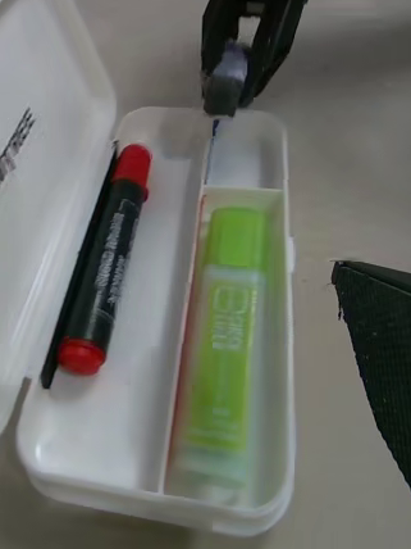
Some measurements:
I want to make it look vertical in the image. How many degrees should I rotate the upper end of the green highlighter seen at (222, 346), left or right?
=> turn it left by 8°
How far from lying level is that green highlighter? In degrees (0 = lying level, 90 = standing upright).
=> 4°
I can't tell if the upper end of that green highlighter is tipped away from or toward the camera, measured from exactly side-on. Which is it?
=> away
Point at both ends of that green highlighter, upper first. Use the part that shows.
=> (241, 207) and (201, 498)
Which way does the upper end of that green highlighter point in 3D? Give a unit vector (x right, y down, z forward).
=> [0.14, -0.81, 0.57]
